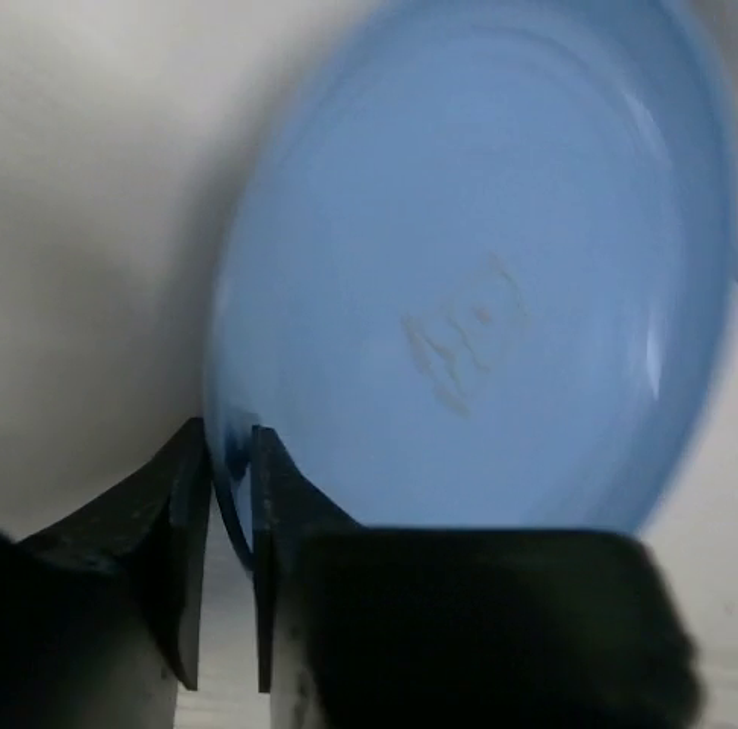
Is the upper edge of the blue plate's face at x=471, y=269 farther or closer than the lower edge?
Closer.
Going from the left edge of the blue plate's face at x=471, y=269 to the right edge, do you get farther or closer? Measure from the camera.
Farther.
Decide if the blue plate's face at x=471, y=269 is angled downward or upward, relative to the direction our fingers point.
Up.
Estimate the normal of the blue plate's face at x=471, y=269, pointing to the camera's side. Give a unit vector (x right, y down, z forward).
x=0.59, y=0.22, z=-0.78
